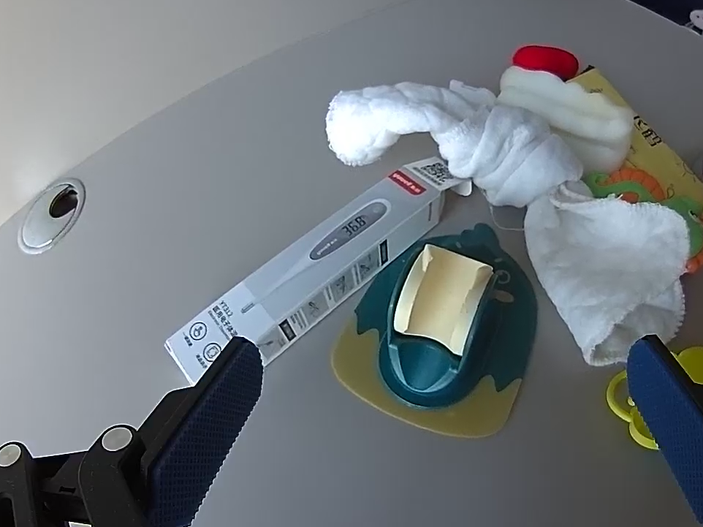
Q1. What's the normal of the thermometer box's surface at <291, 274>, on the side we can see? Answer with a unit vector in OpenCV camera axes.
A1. x=-0.11, y=-0.54, z=-0.84

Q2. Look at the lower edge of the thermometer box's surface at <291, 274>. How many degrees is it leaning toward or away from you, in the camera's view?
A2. toward by 32 degrees

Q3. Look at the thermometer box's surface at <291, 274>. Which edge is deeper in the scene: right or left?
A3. left

